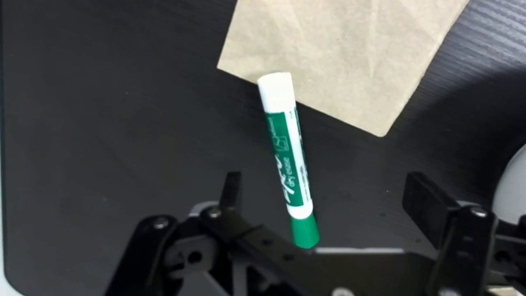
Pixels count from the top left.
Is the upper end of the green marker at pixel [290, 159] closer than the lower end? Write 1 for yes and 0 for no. 1
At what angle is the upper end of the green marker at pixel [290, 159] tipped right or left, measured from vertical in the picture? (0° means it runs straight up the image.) left by 11°
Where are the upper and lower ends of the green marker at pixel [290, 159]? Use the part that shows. [273, 73] and [307, 248]
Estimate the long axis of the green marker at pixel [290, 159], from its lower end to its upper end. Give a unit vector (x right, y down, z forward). (-0.21, -0.88, -0.43)
